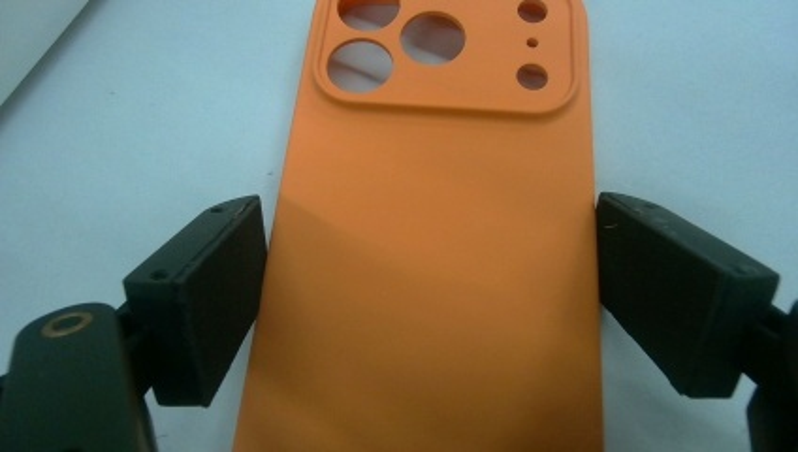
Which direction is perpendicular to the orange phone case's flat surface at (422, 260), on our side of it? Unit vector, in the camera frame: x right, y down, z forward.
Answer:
[-0.05, -0.21, -0.98]
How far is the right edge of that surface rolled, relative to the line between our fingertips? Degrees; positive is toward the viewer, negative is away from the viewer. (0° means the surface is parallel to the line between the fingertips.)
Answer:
3
